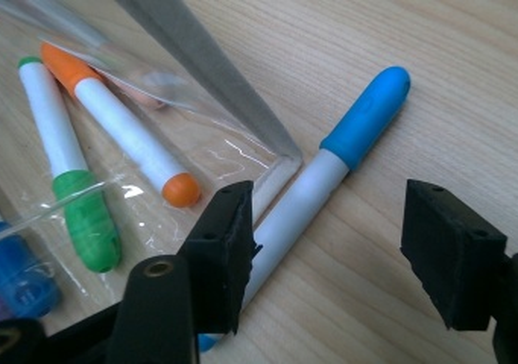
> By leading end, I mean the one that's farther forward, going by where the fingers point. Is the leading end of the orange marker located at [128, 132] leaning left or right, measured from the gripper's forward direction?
left
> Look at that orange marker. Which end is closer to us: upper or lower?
lower
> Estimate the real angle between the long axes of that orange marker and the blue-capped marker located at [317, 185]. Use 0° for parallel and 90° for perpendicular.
84°
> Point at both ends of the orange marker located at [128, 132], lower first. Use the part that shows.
[193, 203] and [45, 43]
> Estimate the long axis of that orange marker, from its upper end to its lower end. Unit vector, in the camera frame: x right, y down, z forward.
[0.66, 0.62, -0.42]
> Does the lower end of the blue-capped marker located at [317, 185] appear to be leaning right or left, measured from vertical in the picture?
left
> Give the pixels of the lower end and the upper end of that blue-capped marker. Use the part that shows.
[233, 299] and [403, 69]
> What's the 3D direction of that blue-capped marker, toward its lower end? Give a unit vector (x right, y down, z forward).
[-0.60, 0.80, -0.01]
